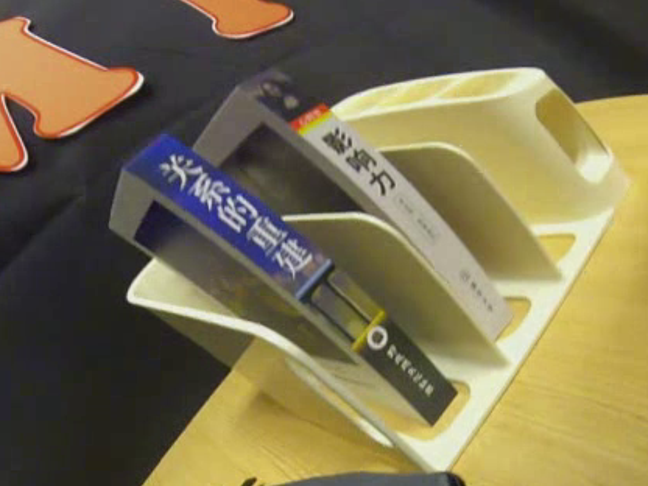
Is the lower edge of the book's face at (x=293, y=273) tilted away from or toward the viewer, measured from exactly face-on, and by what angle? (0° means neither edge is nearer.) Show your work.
Normal (right, down, forward): [0.42, -0.13, -0.90]
Result: toward by 5°
